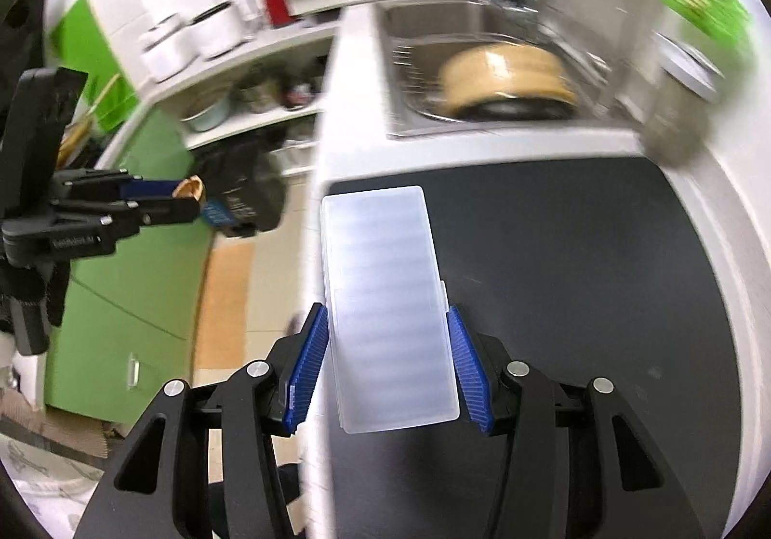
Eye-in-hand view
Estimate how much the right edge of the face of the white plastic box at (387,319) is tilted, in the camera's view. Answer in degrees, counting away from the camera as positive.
0
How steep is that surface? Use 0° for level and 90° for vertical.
16°
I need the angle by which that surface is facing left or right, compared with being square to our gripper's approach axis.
0°
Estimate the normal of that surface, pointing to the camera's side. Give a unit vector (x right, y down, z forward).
[-0.01, -0.19, -0.98]
